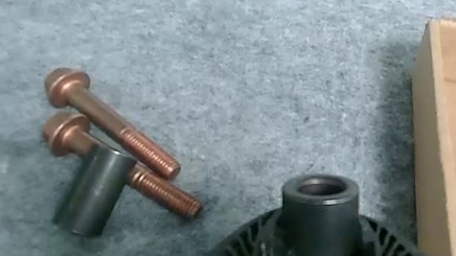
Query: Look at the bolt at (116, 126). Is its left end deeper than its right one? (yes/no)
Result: yes
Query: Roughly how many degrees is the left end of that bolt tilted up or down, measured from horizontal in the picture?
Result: up by 39°
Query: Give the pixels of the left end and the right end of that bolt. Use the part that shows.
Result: (50, 73) and (176, 174)
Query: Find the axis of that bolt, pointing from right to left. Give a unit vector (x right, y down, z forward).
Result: x=-0.73, y=-0.57, z=0.37
